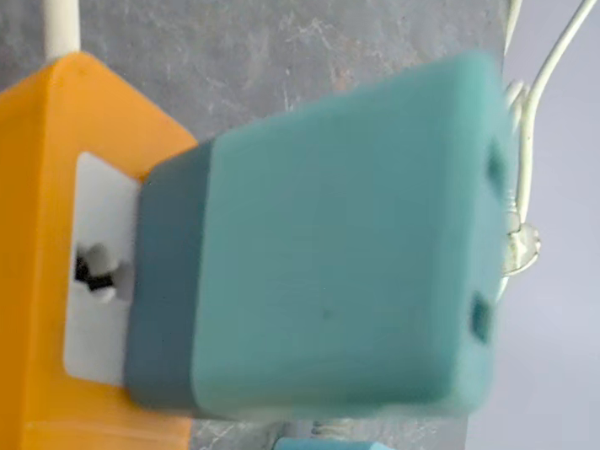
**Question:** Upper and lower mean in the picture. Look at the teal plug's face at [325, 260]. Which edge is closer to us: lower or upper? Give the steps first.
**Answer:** Normal (right, down, forward): x=-0.34, y=-0.32, z=-0.88
Result: lower

